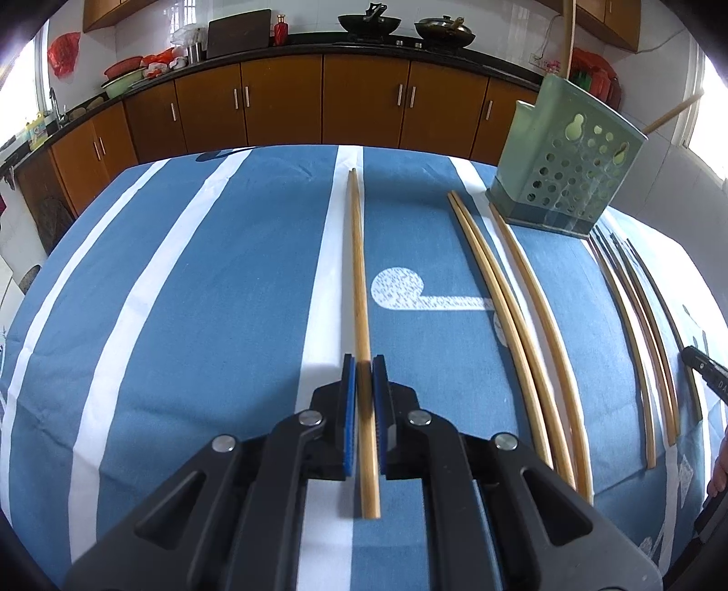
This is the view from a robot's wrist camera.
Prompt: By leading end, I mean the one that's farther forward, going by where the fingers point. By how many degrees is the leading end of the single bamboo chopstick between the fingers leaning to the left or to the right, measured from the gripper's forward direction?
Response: Left by 3°.

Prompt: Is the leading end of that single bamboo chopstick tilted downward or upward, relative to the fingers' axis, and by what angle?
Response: Up by 35°.

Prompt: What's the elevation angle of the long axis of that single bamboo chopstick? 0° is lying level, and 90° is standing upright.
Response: 1°.

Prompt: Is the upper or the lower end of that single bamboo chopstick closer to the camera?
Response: Lower.

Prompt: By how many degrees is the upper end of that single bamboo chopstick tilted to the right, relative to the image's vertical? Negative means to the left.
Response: -3

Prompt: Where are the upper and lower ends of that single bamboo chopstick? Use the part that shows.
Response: (x=354, y=168) and (x=371, y=519)

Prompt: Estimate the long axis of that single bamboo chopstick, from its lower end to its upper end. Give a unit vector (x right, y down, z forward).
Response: (-0.05, -0.77, 0.64)

